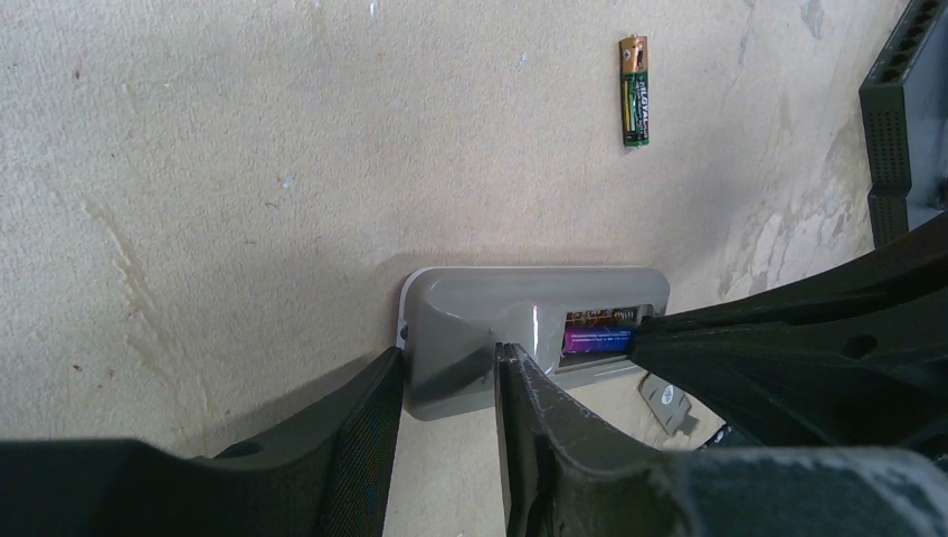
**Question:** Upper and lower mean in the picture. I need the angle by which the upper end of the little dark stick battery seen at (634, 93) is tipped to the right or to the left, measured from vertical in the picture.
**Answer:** left by 2 deg

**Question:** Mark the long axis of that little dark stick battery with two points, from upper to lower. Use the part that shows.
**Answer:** (632, 36) and (636, 146)

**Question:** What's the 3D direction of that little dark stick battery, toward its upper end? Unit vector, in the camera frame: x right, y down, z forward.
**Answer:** (-0.14, -0.94, -0.32)

